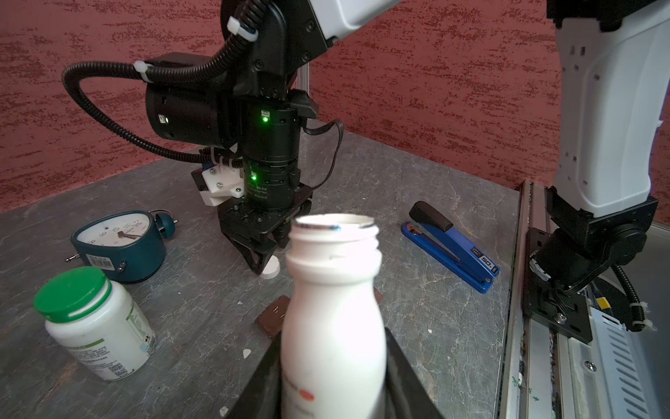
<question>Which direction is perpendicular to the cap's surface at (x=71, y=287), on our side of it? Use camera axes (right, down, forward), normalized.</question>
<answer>(0.09, -0.77, -0.63)</answer>
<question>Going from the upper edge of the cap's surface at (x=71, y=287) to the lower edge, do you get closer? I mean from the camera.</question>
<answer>yes</answer>
